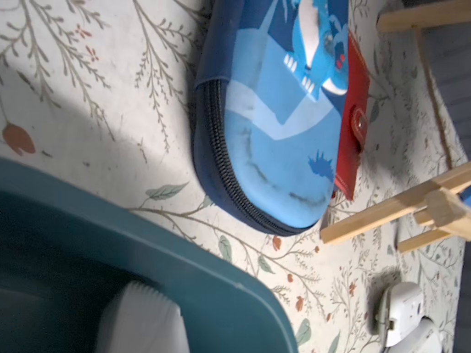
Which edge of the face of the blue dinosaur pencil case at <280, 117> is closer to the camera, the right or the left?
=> Left
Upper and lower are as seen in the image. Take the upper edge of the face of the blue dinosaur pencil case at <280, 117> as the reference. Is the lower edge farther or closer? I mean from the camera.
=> Closer
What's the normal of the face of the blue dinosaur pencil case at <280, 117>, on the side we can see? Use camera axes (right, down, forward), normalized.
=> [0.68, -0.13, -0.72]
